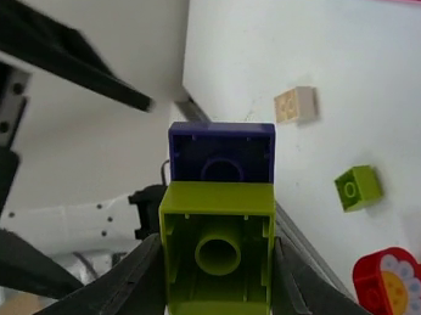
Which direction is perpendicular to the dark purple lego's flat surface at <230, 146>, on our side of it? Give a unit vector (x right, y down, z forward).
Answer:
x=-0.13, y=0.36, z=-0.93
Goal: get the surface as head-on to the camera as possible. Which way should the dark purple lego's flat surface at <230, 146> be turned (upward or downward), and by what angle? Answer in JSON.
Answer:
{"turn": "up", "degrees": 20}
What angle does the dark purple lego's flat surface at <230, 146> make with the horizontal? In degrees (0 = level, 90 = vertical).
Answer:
61 degrees
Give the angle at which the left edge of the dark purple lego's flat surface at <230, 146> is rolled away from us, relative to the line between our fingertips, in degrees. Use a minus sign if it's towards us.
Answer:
4
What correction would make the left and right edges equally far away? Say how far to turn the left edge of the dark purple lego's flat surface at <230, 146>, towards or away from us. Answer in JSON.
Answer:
{"turn": "towards", "degrees": 5}
